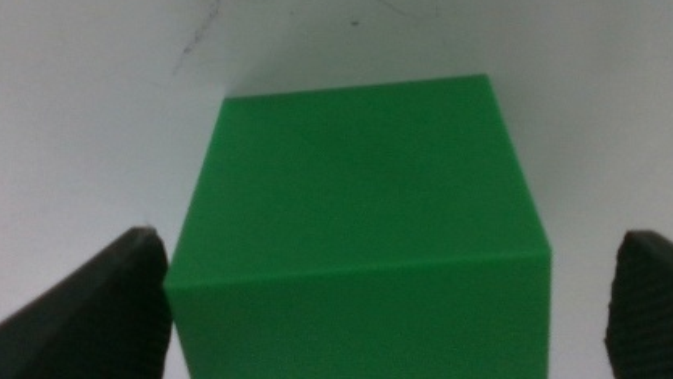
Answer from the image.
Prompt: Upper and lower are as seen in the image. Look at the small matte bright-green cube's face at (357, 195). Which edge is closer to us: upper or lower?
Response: Lower.

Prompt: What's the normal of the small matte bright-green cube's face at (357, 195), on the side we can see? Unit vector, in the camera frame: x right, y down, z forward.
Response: (-0.09, -0.82, -0.57)

